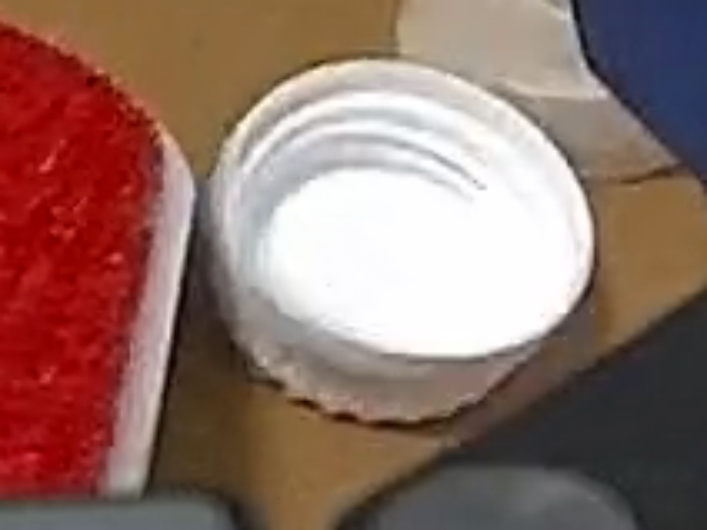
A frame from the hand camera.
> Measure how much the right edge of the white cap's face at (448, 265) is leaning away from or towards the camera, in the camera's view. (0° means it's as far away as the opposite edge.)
Away by 10 degrees
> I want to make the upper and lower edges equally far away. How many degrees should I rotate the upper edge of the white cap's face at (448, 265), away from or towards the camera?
Turn it towards the camera by 37 degrees
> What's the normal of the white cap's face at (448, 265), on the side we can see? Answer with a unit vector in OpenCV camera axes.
(0.11, -0.60, -0.80)
